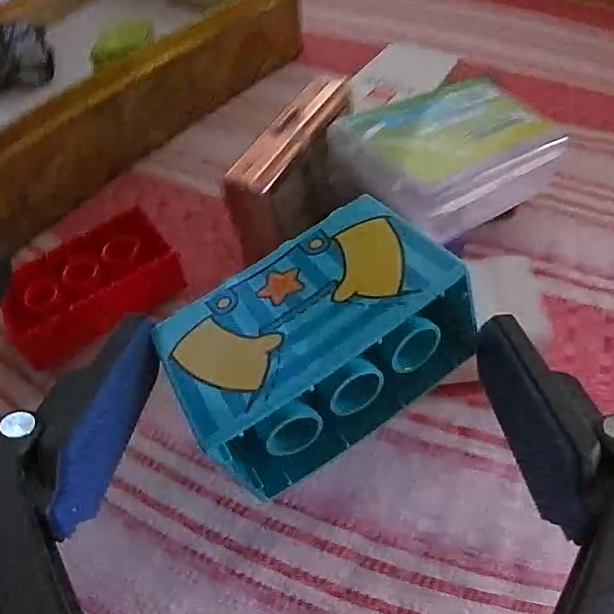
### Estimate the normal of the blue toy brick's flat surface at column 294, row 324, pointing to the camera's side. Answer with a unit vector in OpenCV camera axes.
[-0.29, -0.60, -0.75]

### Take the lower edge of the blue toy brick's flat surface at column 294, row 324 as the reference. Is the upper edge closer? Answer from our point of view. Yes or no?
No

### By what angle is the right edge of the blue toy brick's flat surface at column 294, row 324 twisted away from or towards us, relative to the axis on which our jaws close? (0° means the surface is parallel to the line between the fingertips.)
16° towards

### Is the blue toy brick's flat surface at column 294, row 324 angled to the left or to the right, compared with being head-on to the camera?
Left

